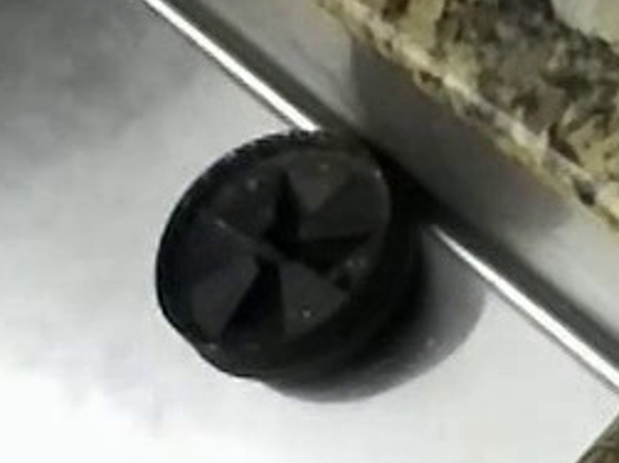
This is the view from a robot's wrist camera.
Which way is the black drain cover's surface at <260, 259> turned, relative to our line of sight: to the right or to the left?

Left

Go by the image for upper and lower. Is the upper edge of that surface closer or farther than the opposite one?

Farther

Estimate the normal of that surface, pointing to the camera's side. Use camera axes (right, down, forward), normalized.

(-0.39, -0.47, -0.79)

